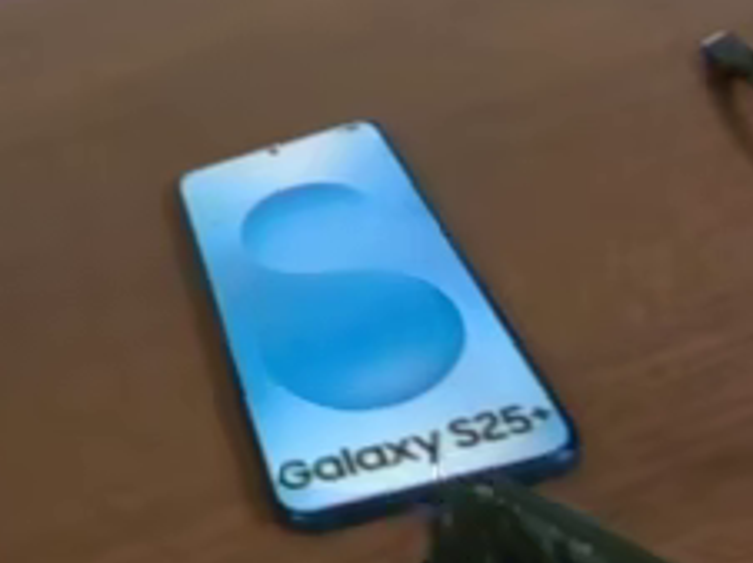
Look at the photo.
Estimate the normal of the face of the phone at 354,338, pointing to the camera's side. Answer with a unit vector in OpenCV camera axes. (-0.12, -0.72, -0.68)
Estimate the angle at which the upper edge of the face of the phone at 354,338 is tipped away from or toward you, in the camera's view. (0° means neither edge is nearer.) away from me by 44 degrees
